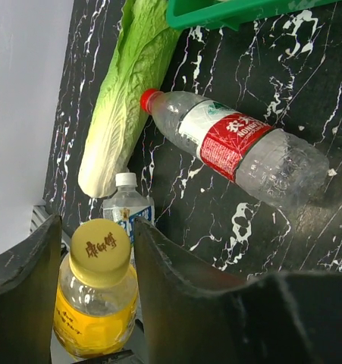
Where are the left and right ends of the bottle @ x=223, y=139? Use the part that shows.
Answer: x=143, y=94 and x=316, y=192
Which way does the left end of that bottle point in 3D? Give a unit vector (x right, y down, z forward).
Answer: (-0.61, -0.52, 0.59)
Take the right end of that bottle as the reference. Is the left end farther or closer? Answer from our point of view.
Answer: farther
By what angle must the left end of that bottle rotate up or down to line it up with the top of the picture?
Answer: turn it down by 29°
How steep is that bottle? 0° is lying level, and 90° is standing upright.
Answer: 0°
